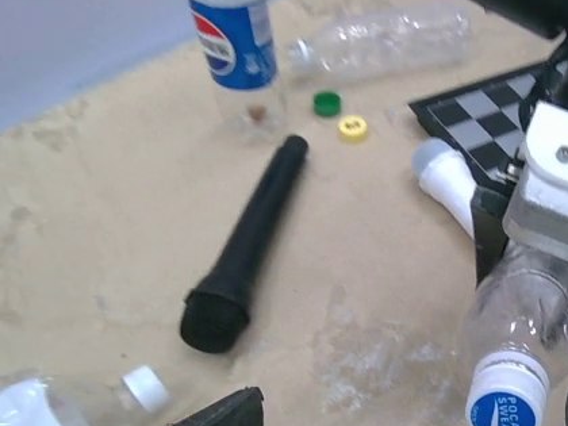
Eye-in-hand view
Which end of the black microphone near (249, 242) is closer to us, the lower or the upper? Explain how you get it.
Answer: Ends: upper (298, 135); lower (200, 351)
Axis, lower to upper (right, down, forward): [0.29, -0.67, 0.69]
Result: the lower end
